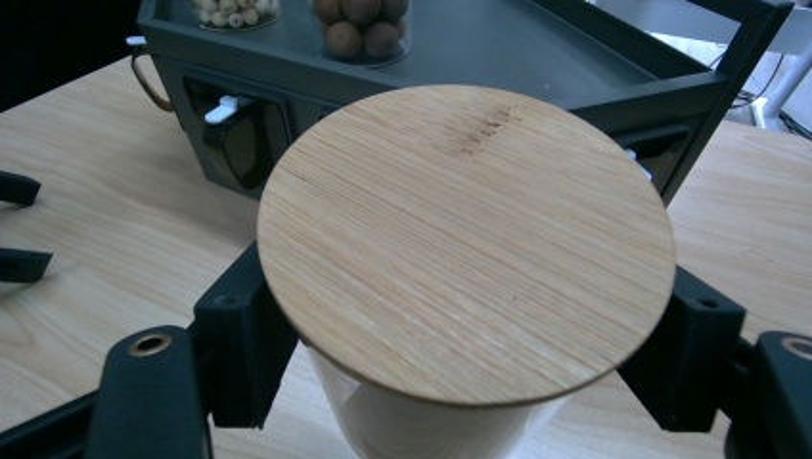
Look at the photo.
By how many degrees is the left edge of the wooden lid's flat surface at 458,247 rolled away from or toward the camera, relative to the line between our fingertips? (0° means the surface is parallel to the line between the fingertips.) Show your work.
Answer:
Normal (right, down, forward): [-0.01, -0.62, -0.79]
Line between the fingertips: [1.00, 0.01, 0.01]
Result: away by 1°
